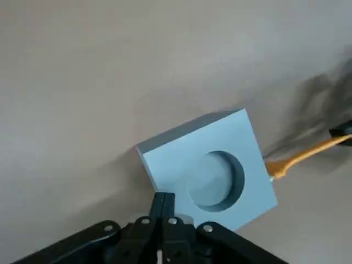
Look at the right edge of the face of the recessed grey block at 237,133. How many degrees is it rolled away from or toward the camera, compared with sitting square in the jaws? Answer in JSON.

{"direction": "away", "degrees": 15}

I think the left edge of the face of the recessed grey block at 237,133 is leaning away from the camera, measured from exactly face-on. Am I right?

No

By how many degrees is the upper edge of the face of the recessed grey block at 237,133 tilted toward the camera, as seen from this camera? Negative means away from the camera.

3

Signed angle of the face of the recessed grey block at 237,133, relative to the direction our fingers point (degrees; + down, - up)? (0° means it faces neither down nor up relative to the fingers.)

-4

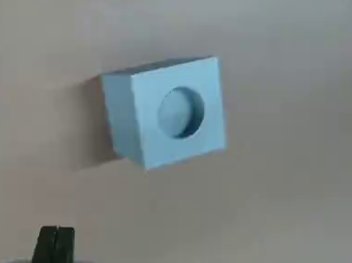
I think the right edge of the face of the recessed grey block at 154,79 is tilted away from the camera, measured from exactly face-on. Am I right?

Yes

